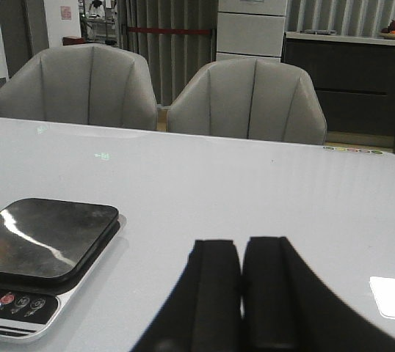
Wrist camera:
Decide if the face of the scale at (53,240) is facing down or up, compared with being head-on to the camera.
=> up
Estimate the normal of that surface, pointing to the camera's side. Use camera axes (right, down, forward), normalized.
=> (0.03, -0.91, -0.41)
